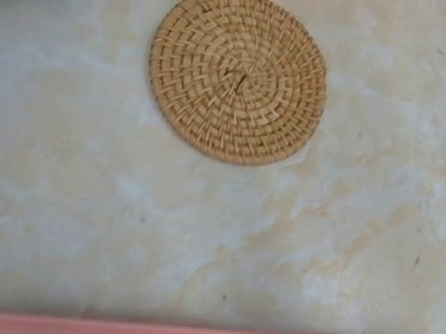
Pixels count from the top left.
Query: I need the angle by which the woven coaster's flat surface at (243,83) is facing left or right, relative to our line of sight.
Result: right by 13 degrees
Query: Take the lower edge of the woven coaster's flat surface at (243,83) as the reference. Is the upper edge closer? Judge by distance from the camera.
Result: no
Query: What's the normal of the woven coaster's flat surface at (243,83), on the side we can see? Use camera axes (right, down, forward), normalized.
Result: x=0.17, y=-0.28, z=-0.95
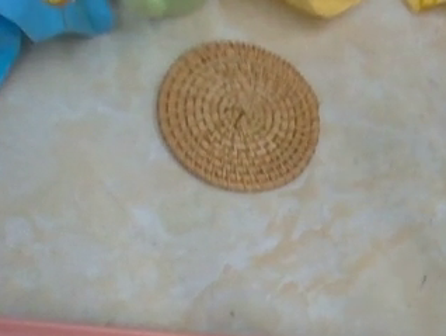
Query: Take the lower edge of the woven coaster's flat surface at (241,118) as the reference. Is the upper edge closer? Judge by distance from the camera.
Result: no
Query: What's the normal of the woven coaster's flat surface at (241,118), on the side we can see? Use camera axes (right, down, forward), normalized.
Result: x=0.14, y=-0.47, z=-0.87
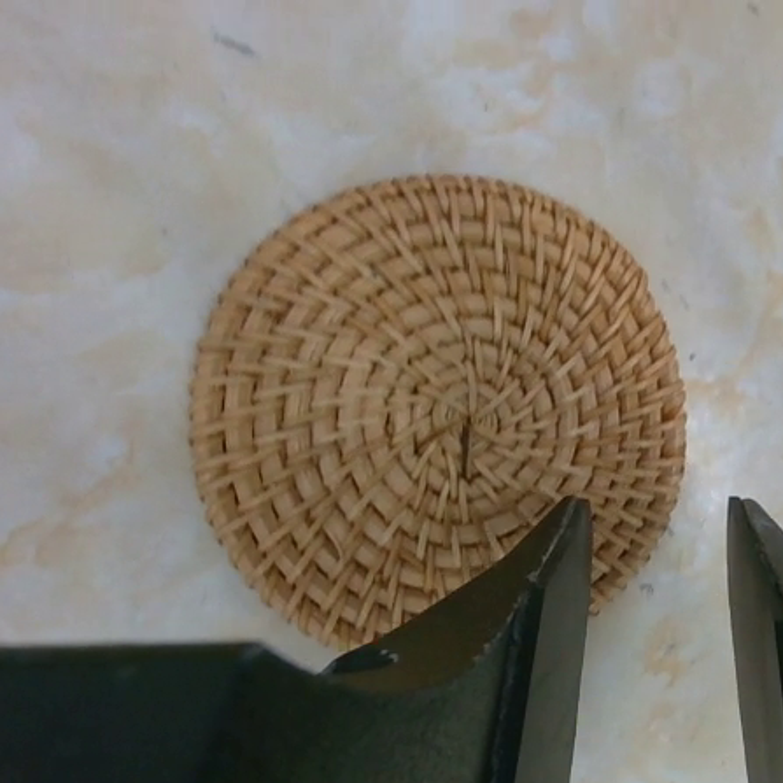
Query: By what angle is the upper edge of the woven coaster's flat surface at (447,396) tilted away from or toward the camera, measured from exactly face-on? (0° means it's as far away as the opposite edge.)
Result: away by 2 degrees
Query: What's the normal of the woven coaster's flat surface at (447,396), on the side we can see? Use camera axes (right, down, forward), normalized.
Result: x=-0.01, y=-0.03, z=-1.00
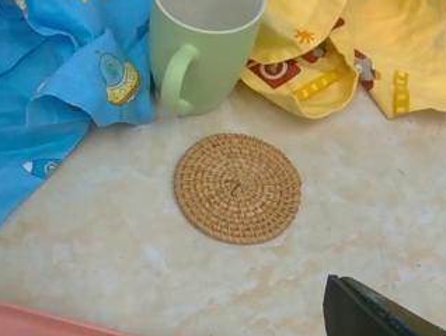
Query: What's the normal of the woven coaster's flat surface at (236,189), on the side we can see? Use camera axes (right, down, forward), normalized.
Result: x=0.19, y=-0.55, z=-0.81
